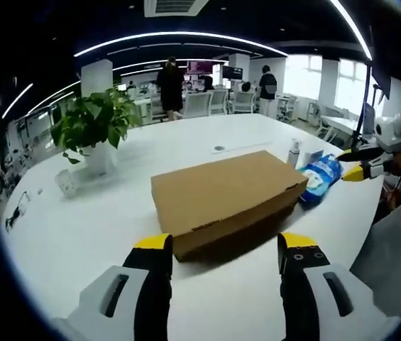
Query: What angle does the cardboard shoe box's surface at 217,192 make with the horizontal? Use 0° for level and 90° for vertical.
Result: 2°
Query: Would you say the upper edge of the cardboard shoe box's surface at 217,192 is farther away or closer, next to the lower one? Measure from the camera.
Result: farther away
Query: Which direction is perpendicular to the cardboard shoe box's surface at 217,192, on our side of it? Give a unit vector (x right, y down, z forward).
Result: [-0.08, -0.82, -0.56]
